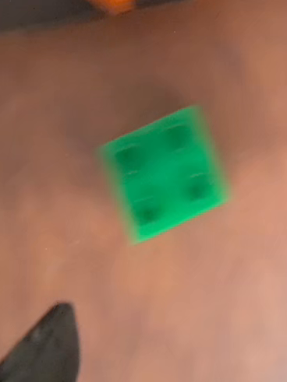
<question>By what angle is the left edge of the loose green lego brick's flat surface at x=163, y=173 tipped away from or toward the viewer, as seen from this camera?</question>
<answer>Away from the viewer by 8 degrees</answer>
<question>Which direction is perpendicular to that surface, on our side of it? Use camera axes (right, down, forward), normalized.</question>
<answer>x=-0.16, y=0.15, z=-0.98</answer>
